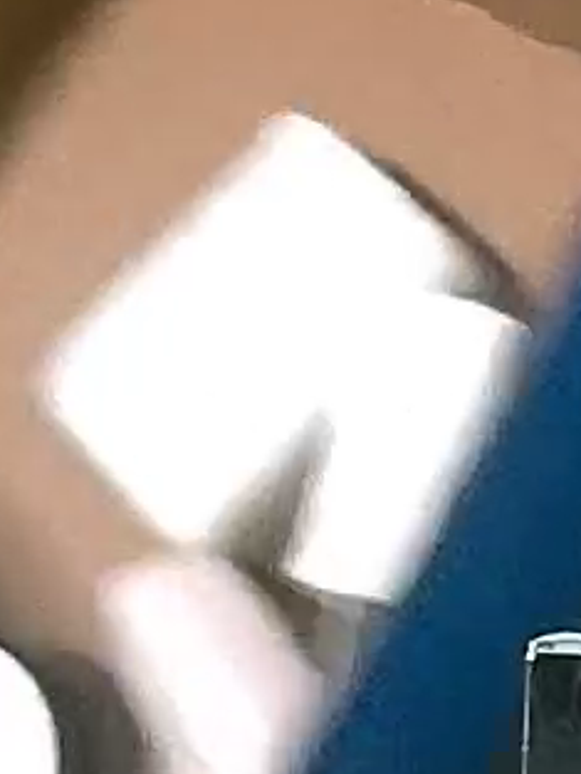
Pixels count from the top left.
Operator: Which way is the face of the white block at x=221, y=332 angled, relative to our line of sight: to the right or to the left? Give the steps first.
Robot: Normal (right, down, forward): [-0.38, -0.34, -0.86]
Result: to the left
